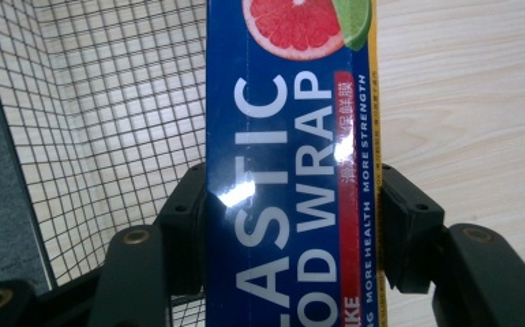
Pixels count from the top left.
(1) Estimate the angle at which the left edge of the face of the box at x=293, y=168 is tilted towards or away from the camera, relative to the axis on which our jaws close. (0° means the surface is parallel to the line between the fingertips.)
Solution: away from the camera by 2 degrees
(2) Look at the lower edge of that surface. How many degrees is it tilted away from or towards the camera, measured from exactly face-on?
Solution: towards the camera by 3 degrees
